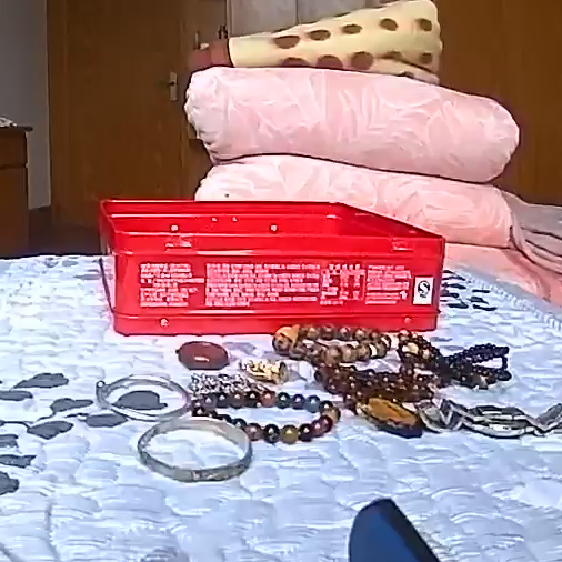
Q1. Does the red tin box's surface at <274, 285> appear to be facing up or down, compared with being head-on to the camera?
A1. Down.

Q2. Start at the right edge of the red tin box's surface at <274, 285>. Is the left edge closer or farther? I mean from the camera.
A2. Closer.

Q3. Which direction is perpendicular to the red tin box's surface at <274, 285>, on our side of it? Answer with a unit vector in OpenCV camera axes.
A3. [0.29, 0.20, -0.93]

